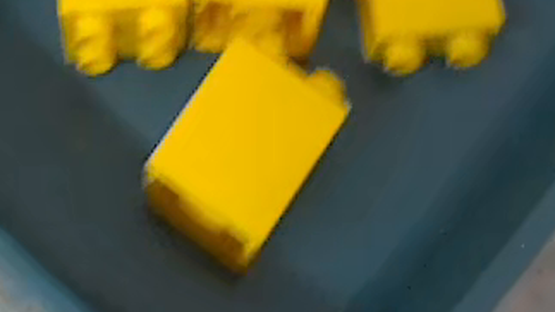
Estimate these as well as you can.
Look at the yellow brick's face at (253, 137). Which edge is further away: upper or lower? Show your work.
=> Normal (right, down, forward): [0.10, -0.28, -0.95]
Result: Upper.
